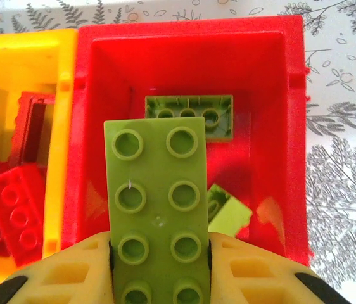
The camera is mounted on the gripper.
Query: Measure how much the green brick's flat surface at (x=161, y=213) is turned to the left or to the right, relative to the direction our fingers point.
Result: to the left by 3 deg
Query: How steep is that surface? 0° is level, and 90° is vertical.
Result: 12 deg
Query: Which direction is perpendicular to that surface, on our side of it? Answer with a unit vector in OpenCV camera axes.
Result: x=0.04, y=0.07, z=-1.00
